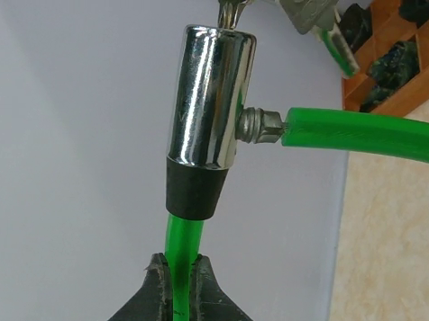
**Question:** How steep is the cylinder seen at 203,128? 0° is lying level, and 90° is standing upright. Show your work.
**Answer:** Ends: upper 216,27; lower 192,220
Axis, lower to upper (right, down, forward): (0.13, -0.98, -0.18)
Up: (-0.92, -0.30, -0.26)
Result: 13°

